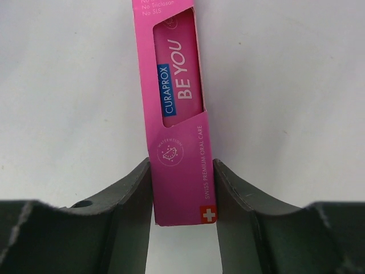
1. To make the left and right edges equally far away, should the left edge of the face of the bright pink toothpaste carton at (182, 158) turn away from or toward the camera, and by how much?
turn it 3° toward the camera
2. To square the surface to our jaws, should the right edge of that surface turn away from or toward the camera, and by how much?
turn it 2° away from the camera
